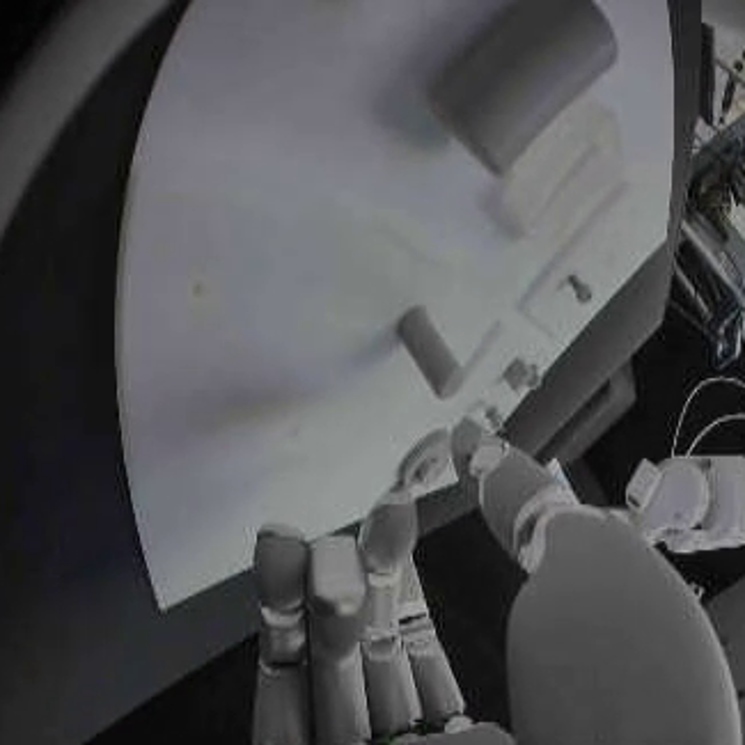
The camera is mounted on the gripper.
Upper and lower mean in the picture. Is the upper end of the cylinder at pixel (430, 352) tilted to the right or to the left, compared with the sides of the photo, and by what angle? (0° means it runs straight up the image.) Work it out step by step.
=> Ends: upper (405, 314); lower (454, 391)
Result: 32° to the left.
